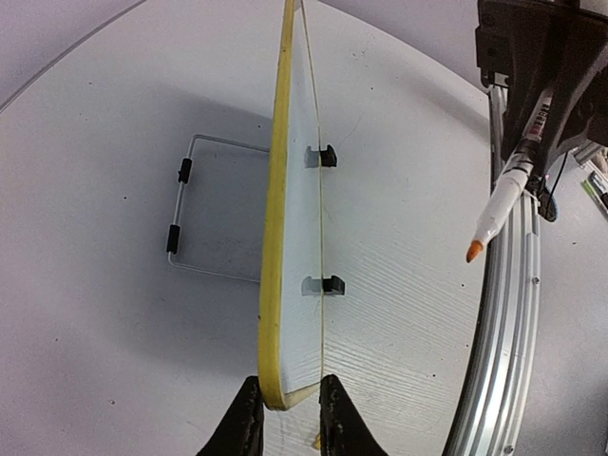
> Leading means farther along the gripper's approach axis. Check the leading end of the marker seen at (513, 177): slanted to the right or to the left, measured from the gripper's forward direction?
right
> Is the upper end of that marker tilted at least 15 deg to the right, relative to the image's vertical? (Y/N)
Y
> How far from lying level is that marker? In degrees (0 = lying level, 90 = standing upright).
12 deg
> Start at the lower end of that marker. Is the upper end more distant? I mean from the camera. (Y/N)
Y
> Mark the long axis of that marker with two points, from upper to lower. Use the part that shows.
(550, 87) and (469, 263)
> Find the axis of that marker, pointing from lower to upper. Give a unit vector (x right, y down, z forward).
[0.66, -0.70, 0.27]
